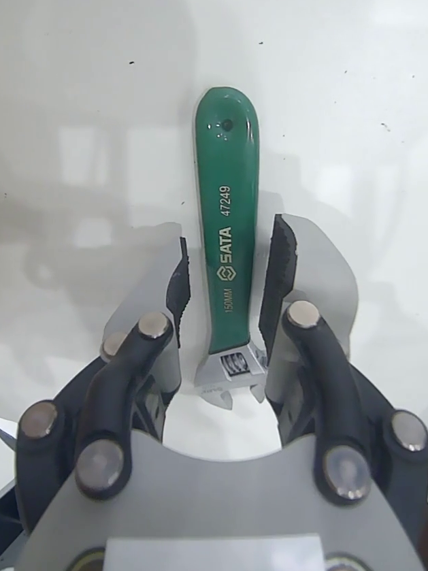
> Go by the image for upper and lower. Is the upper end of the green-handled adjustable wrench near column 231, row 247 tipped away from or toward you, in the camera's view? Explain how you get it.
Ends: upper column 227, row 87; lower column 233, row 408
Axis, lower to upper (right, down, forward): (-0.04, -0.81, -0.58)
Result: toward me
